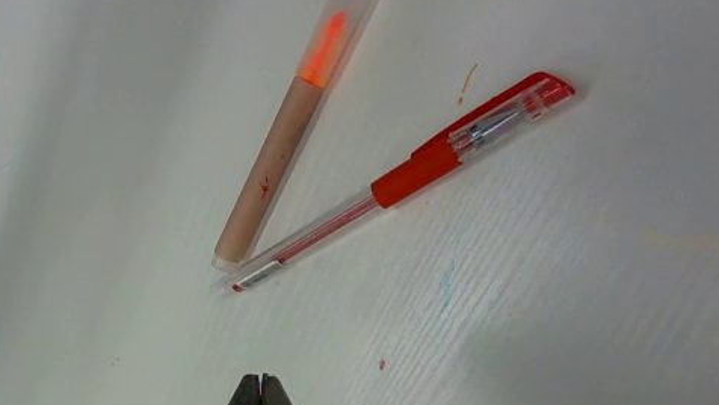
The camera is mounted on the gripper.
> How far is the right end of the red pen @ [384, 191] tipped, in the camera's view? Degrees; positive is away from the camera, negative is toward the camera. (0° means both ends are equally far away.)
-24
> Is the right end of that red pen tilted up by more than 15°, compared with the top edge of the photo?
Yes.
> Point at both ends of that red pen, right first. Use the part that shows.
[567, 76] and [228, 289]
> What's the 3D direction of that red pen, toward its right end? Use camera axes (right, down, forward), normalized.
(0.77, -0.48, -0.41)
